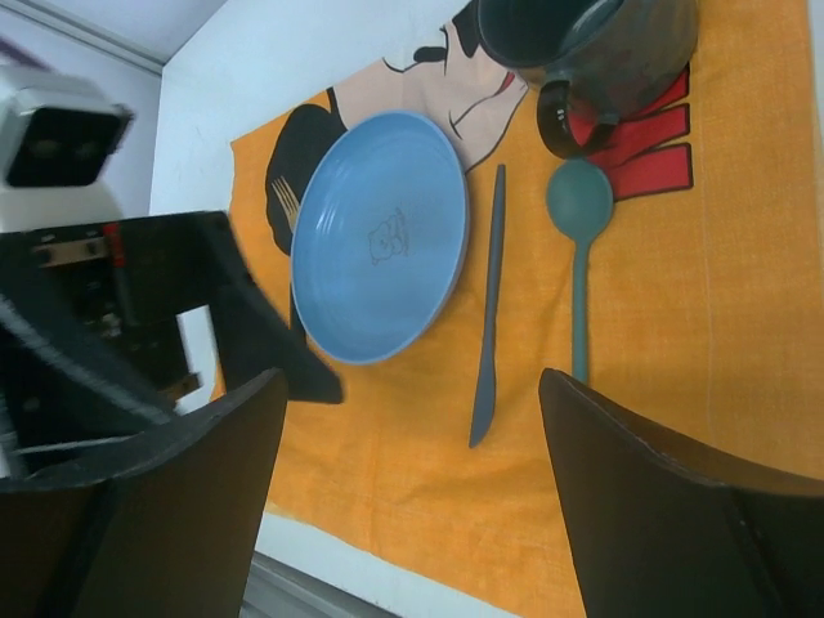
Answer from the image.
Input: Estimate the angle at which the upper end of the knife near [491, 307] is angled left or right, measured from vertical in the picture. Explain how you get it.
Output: Ends: upper [501, 165]; lower [480, 448]
Result: right by 4 degrees
